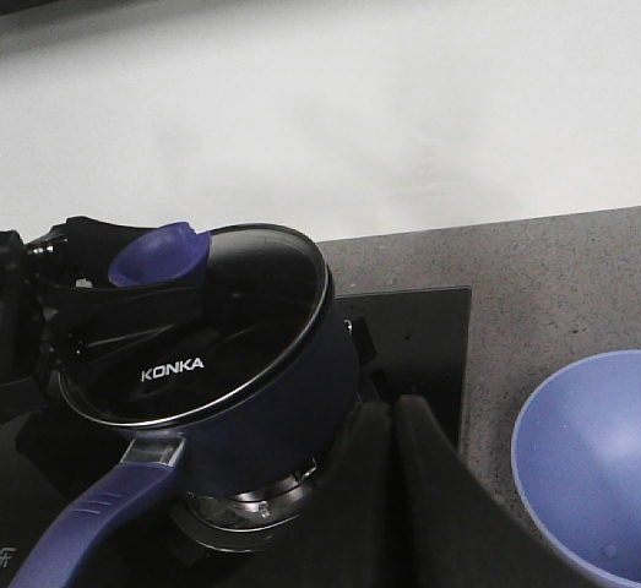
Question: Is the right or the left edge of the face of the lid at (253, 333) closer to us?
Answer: The right edge.

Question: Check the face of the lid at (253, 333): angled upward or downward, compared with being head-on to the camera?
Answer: Upward.

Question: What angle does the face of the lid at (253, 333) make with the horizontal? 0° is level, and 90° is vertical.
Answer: 4°.

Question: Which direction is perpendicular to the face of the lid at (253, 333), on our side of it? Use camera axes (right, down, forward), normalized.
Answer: [-0.25, -0.74, -0.62]

